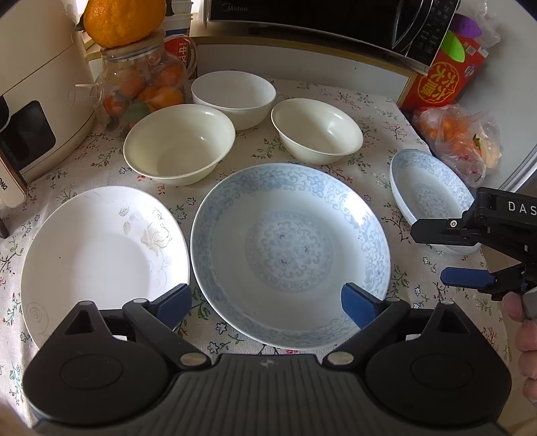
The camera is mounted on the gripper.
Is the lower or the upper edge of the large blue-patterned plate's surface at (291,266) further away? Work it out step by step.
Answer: Normal (right, down, forward): [0.16, -0.53, -0.83]
Result: upper
